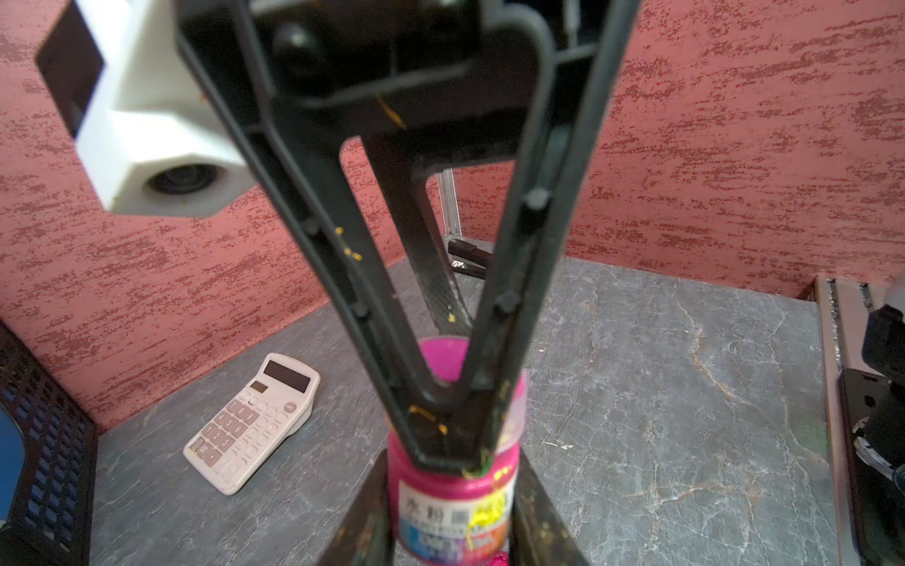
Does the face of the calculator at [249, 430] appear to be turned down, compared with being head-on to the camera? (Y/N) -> N
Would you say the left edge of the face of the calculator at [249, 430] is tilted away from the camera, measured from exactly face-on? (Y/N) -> Y
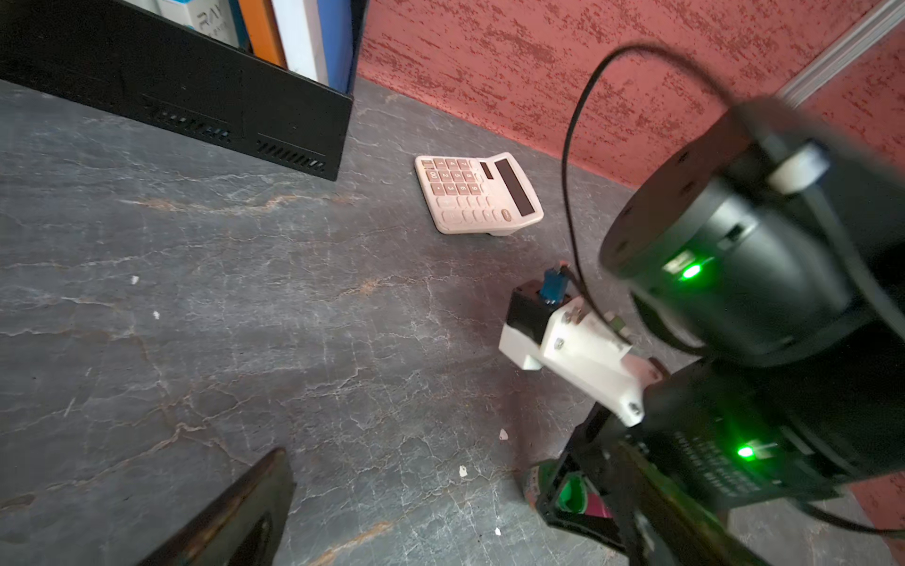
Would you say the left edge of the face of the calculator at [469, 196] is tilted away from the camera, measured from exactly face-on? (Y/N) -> N
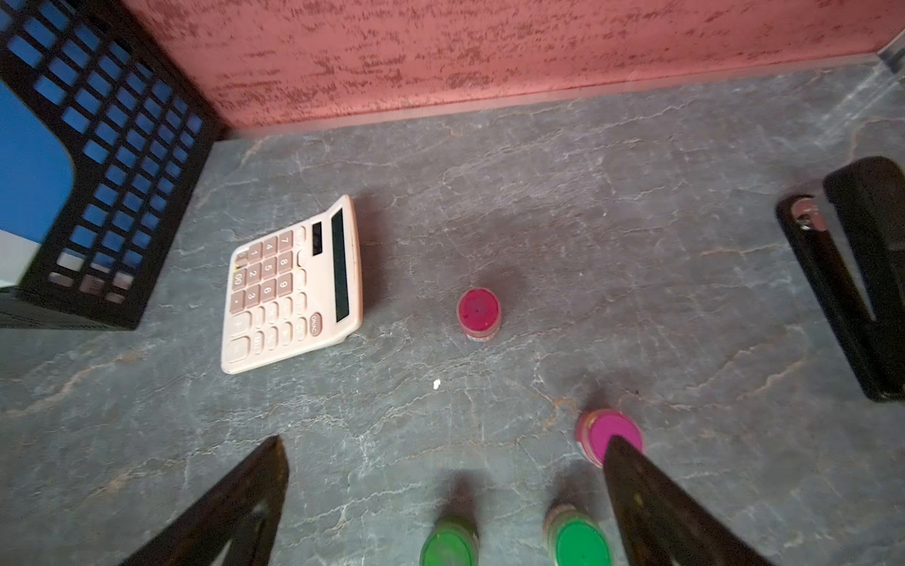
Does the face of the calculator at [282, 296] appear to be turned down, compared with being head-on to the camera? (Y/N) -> N
